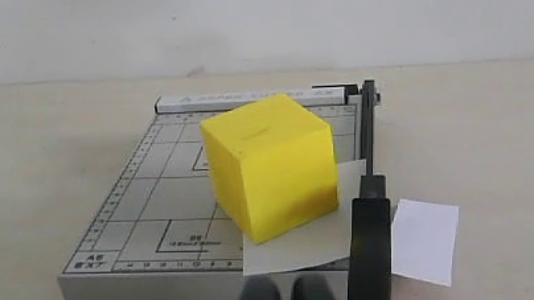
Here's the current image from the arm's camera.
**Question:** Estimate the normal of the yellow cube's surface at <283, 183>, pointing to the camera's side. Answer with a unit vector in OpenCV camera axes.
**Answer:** (0.48, 0.37, -0.79)

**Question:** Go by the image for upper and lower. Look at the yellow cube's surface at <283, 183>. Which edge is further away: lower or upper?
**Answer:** the lower edge

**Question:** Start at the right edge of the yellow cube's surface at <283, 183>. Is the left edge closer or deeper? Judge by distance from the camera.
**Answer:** closer

